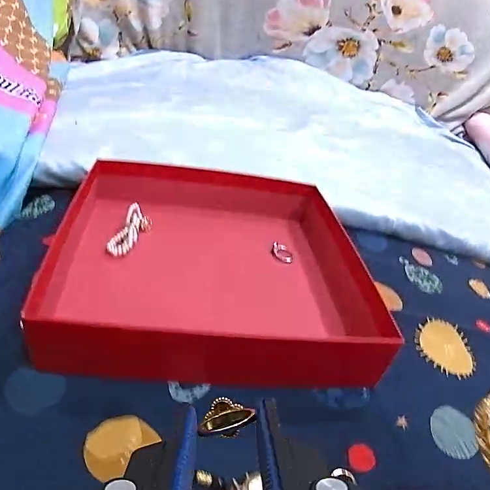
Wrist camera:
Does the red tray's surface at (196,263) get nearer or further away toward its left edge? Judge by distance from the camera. nearer
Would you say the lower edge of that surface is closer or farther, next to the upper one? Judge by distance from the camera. closer
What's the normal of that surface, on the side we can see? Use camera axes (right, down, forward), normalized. x=0.21, y=-0.82, z=-0.54
